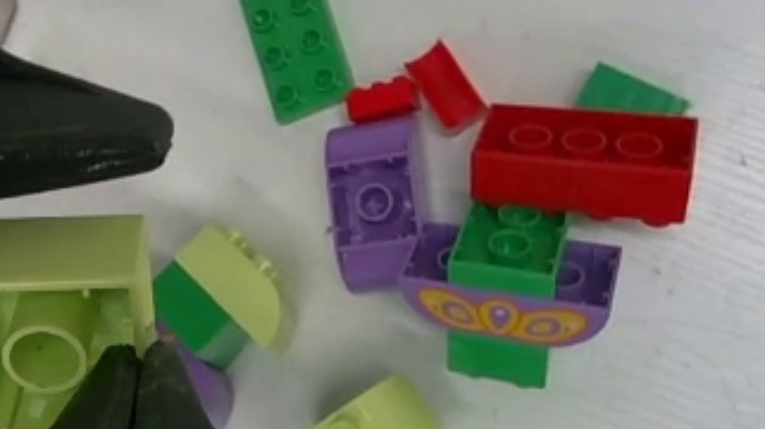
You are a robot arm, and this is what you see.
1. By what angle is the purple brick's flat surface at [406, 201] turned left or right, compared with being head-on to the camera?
Left by 16°.
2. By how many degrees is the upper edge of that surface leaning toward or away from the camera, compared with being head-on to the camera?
Away from the camera by 3°.
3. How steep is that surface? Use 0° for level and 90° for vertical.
3°.
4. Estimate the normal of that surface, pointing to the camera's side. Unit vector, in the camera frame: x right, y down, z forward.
(-0.29, -0.05, -0.96)
